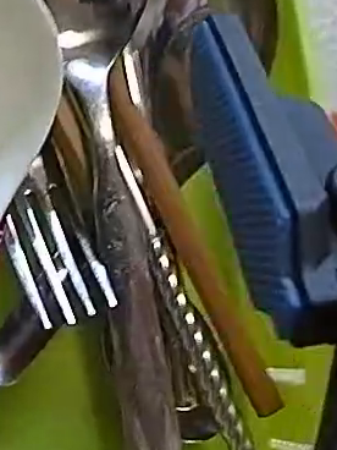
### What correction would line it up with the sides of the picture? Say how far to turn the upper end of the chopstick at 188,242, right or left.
Turn it 26° right

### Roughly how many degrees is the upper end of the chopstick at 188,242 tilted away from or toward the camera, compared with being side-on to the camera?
4° toward

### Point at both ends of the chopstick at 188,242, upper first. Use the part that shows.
103,66 and 273,414

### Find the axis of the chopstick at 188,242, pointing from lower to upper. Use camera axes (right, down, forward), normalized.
(-0.43, -0.90, -0.03)

